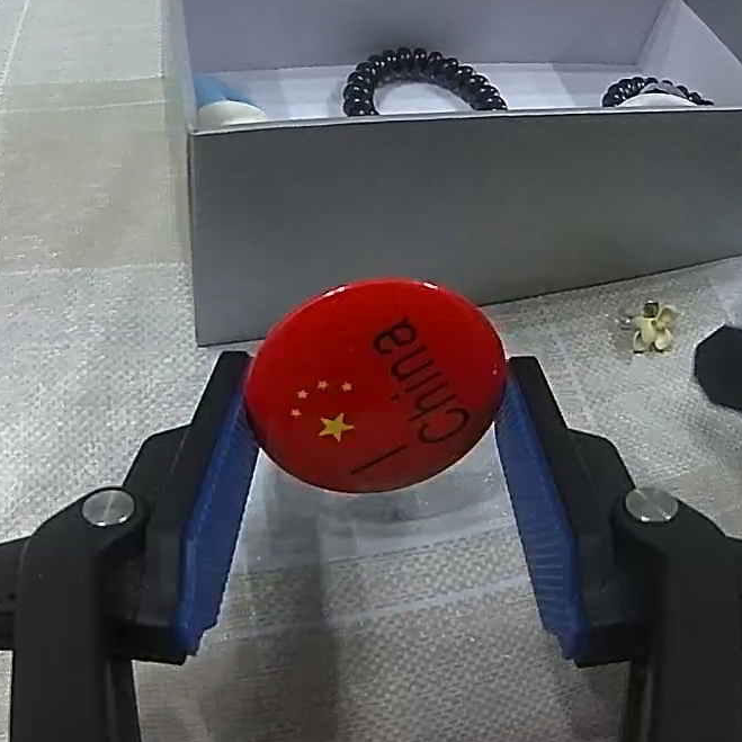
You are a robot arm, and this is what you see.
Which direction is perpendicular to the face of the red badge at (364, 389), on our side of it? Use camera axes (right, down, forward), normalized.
x=0.16, y=0.56, z=-0.82
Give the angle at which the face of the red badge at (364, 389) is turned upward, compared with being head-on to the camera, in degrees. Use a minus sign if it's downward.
-36
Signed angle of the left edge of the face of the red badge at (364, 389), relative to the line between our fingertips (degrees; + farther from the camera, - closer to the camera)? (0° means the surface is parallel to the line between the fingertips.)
-9
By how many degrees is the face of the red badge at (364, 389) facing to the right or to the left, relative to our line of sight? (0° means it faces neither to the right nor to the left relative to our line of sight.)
10 degrees right
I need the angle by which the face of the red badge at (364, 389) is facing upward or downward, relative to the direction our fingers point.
5 degrees down
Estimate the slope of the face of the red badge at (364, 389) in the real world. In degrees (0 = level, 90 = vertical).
62 degrees
